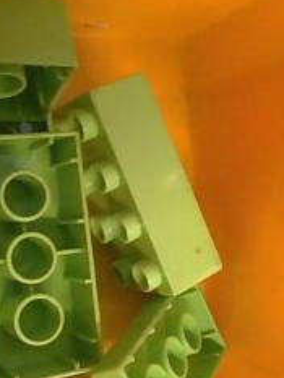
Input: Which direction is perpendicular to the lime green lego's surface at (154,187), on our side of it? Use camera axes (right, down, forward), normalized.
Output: (0.45, -0.07, -0.89)
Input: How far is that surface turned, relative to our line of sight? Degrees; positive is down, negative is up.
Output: -5
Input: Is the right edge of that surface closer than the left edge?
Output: No.
